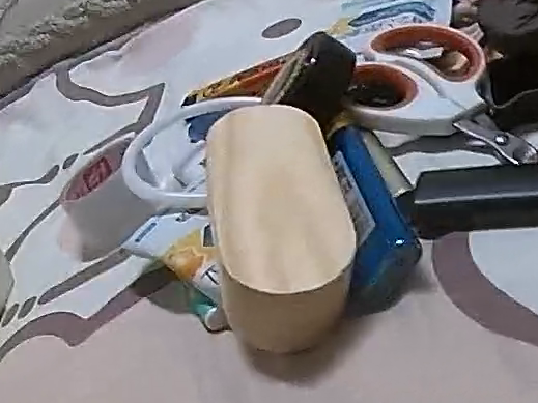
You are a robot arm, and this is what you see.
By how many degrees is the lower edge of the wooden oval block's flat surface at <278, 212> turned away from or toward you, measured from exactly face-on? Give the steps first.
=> Normal (right, down, forward): (-0.02, -0.75, -0.66)
Result: toward me by 47 degrees
